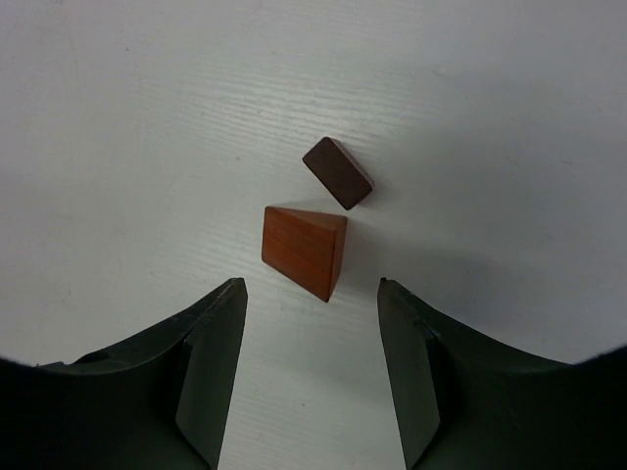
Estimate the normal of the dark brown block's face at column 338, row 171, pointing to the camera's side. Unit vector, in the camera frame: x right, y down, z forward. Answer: x=-0.19, y=0.20, z=-0.96
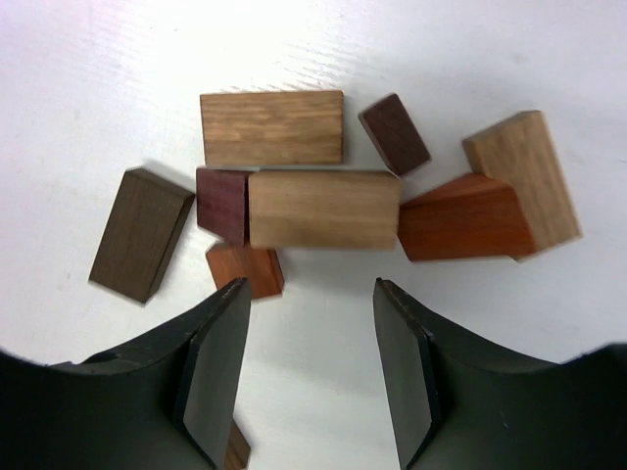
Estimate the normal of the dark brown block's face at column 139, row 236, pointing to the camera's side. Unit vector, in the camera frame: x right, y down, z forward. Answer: x=-0.04, y=0.27, z=-0.96
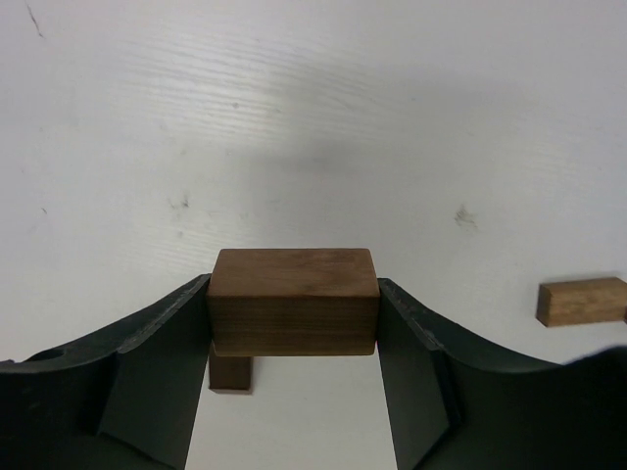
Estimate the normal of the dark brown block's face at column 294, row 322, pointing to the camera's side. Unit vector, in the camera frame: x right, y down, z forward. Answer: x=0.00, y=0.42, z=-0.91
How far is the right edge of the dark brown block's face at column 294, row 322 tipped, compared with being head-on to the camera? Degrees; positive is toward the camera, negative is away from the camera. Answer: 3
